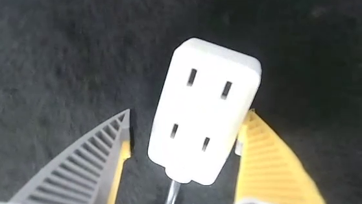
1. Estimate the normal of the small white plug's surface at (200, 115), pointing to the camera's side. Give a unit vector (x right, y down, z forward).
[-0.28, 0.37, -0.89]
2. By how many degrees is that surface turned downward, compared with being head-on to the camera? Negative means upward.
25
